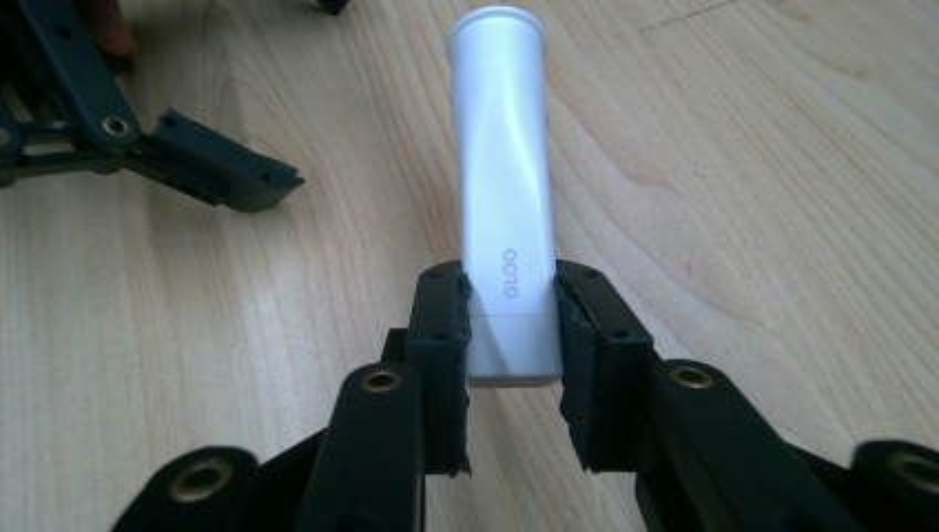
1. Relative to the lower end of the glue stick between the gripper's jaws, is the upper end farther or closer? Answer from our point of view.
Farther.
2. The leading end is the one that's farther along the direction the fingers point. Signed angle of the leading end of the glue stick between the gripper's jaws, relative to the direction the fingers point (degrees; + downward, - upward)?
-59
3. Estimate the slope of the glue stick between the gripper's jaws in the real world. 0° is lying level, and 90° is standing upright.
11 deg.
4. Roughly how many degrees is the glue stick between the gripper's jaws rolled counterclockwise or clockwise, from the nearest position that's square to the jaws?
Counterclockwise by 4 deg.
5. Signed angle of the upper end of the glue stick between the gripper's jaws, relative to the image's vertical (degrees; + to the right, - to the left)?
-5
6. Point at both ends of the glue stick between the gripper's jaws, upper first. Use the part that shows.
[487, 6] and [517, 384]
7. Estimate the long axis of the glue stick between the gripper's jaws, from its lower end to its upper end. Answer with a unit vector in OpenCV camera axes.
[-0.06, -0.97, 0.22]
